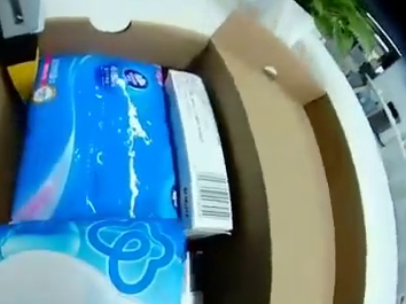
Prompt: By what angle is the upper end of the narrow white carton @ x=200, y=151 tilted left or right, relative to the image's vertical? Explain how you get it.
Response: Ends: upper x=181, y=68; lower x=207, y=236
Result: left by 9°

